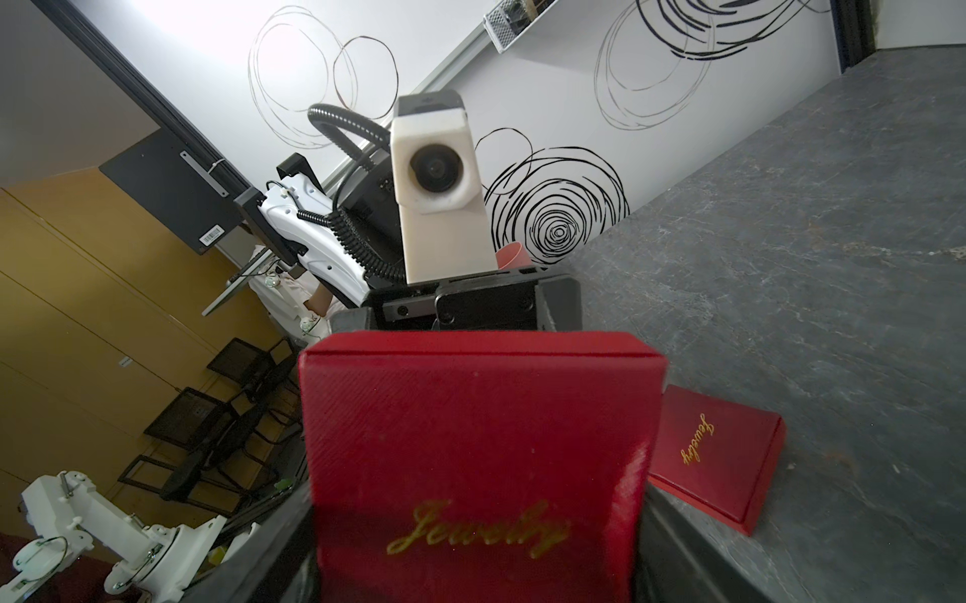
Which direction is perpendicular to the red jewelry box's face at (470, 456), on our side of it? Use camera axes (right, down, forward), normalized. x=0.02, y=0.15, z=-0.99
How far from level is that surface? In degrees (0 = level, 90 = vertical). 72 degrees
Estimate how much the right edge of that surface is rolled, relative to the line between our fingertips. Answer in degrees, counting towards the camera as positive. 0
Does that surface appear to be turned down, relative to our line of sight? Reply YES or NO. YES
